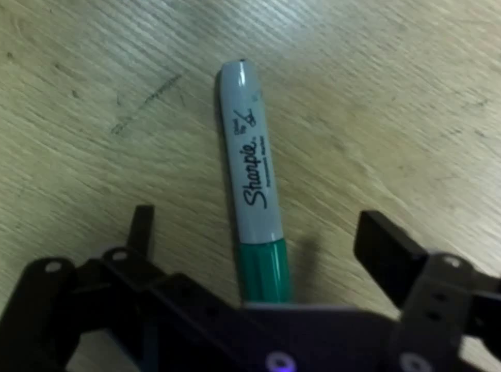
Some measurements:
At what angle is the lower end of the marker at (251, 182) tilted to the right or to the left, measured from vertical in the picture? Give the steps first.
Ends: lower (268, 304); upper (235, 60)
Result: 8 degrees right.
